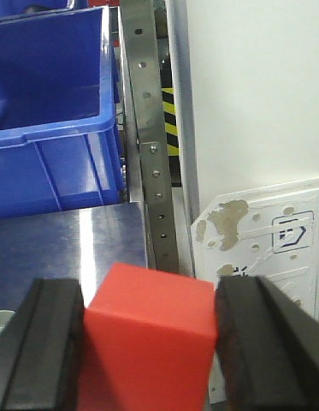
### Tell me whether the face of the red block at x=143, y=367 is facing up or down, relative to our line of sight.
Down.

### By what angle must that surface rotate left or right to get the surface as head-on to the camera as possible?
0°.

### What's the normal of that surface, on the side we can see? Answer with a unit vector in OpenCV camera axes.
(0.04, 0.32, -0.95)

